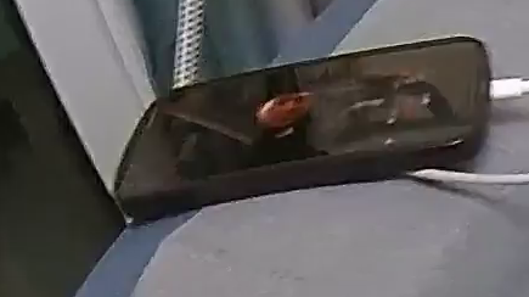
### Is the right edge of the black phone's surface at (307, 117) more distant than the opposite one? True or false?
false

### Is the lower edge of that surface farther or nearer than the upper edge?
nearer

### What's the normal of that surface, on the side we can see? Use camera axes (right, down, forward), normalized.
(-0.31, -0.76, -0.57)

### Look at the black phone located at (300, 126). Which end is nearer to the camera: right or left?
right

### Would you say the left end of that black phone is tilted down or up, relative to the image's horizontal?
down

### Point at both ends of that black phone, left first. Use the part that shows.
(111, 167) and (493, 95)

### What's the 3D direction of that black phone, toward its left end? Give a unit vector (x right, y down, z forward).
(-0.94, 0.15, 0.31)

